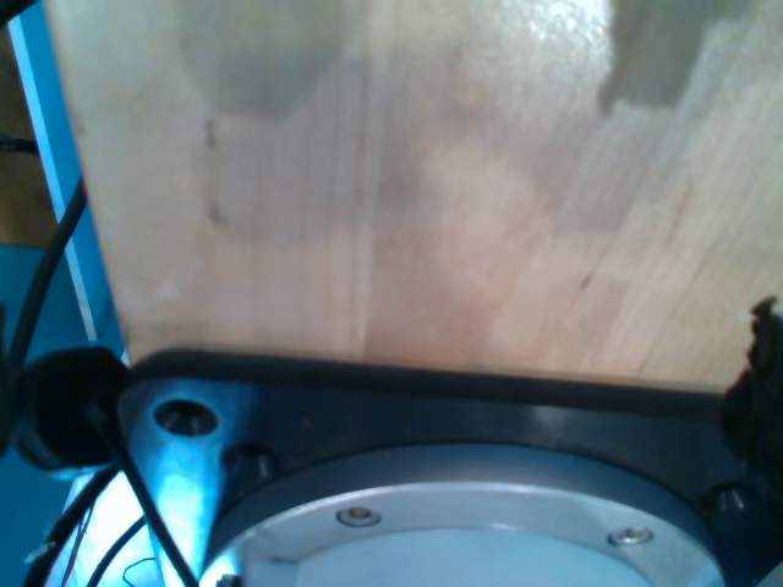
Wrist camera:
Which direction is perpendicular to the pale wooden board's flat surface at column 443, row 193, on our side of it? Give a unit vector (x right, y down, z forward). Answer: (-0.03, 0.68, -0.73)
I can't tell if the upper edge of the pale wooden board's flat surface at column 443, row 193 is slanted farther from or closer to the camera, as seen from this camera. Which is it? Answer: Closer
